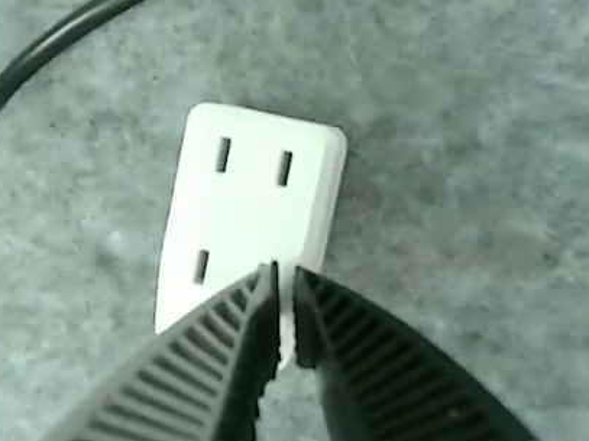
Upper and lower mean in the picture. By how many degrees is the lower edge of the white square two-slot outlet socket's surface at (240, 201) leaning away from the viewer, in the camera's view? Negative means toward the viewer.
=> 3
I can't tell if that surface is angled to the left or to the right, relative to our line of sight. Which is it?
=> left
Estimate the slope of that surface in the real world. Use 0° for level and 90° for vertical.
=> 6°
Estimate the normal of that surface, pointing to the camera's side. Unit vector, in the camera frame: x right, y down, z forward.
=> x=-0.25, y=0.08, z=-0.97
